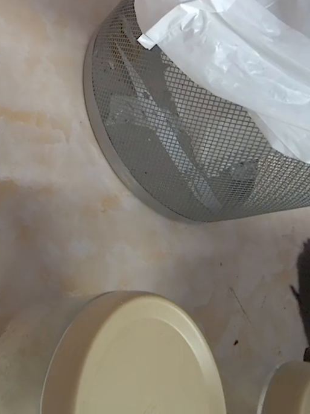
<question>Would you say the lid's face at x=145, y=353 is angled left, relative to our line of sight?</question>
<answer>No</answer>
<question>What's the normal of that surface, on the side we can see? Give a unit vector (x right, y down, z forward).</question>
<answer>(0.66, -0.17, -0.73)</answer>
